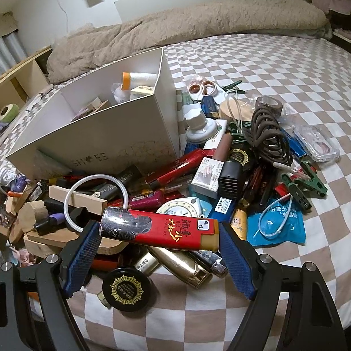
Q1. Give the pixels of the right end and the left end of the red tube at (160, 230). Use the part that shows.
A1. (220, 238) and (100, 218)

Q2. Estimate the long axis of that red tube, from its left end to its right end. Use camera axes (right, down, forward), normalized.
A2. (0.99, 0.15, 0.01)

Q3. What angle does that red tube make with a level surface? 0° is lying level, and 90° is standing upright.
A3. 18°.

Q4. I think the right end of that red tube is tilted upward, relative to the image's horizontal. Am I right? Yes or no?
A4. No.

